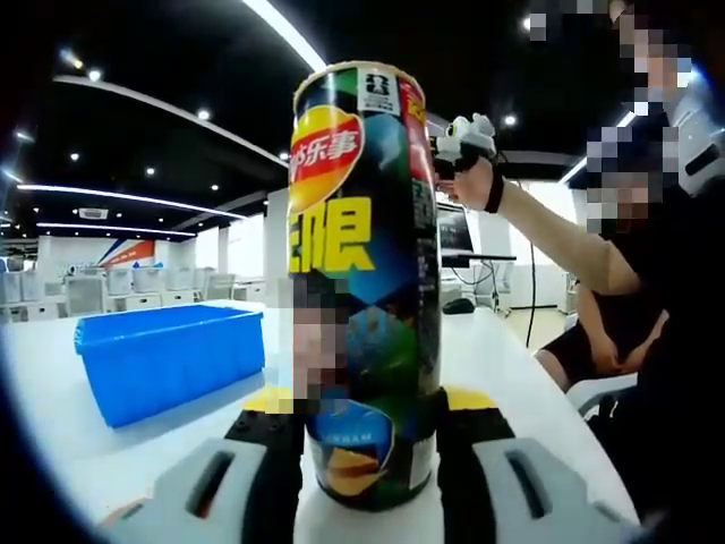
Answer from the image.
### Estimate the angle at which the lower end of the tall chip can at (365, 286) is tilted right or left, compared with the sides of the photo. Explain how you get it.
Ends: lower (374, 509); upper (360, 61)
Result: Right by 2 degrees

